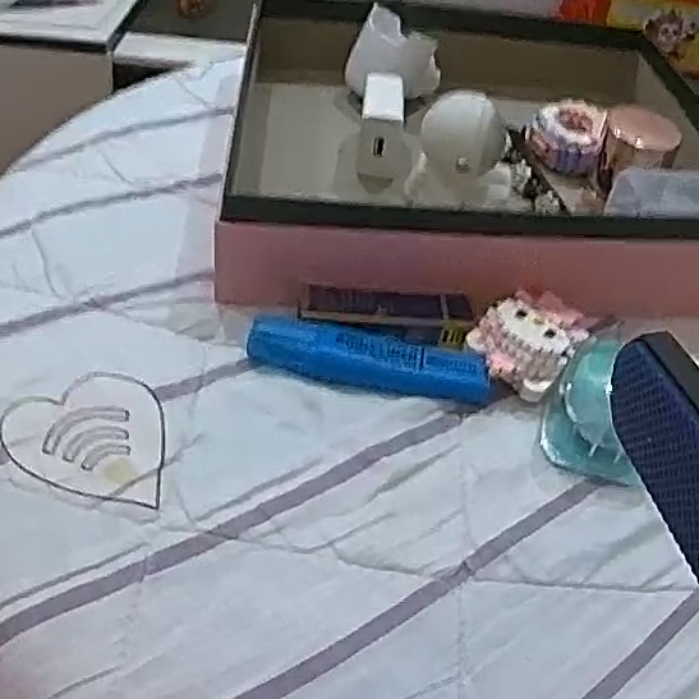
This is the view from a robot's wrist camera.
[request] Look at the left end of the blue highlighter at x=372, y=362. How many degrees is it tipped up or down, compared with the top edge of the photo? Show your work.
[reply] Ends: left x=248, y=338; right x=497, y=383
Result: up by 10°
